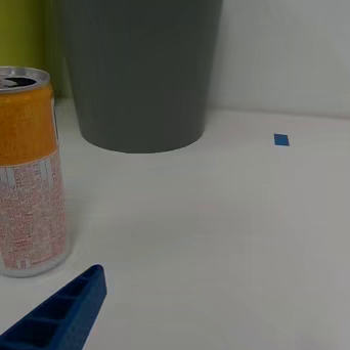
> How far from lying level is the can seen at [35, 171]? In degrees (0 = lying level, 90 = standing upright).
85 degrees
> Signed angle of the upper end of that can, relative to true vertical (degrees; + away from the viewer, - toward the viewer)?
2
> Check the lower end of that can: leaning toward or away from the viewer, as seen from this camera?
Away
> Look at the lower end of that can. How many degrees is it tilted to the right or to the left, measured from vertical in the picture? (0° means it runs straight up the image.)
Right by 3 degrees
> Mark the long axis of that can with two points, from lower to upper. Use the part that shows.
[41, 274] and [30, 68]
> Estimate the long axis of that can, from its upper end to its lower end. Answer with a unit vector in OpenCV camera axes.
(-0.08, 0.90, 0.42)
